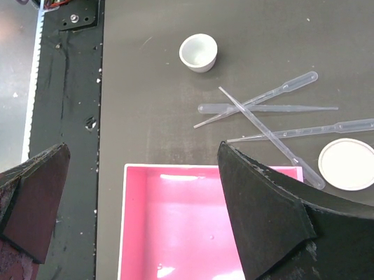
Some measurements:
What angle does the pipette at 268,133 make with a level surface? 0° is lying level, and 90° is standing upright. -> 4°
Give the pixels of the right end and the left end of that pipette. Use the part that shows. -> 324,187 and 219,87
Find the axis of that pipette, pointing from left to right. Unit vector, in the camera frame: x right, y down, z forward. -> (0.66, 0.73, -0.18)
